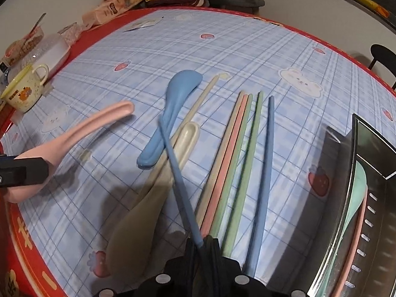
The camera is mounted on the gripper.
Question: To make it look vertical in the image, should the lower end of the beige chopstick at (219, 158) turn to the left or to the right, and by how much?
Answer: Turn it right by 19 degrees

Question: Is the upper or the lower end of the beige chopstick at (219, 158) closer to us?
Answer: Lower

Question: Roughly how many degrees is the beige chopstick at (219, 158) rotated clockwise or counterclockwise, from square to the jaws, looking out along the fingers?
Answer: CW by 22 degrees

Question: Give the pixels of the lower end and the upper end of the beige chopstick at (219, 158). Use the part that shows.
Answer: (195, 225) and (242, 91)

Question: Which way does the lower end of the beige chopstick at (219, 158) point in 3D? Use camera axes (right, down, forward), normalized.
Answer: x=-0.33, y=0.81, z=-0.48

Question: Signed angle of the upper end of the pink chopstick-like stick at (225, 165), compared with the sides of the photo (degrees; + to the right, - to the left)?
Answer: 17

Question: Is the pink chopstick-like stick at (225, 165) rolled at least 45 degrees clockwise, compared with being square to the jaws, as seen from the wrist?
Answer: No

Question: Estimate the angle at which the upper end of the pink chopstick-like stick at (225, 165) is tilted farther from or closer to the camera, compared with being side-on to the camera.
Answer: Farther by 33 degrees

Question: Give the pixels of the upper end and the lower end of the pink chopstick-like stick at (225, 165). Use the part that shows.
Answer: (246, 94) and (202, 237)

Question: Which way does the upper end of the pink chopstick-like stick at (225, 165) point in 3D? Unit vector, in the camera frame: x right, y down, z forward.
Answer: x=0.32, y=-0.81, z=0.49

